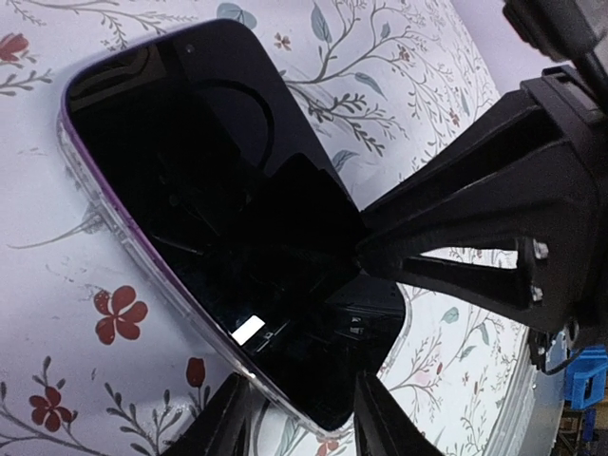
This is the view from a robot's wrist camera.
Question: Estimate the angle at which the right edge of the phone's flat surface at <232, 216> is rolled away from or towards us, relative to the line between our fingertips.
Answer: 37 deg away.

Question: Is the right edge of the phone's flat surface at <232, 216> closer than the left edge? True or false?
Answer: False.

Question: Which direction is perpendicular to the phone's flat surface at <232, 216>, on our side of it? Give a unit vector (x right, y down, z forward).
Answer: (0.61, -0.15, -0.78)

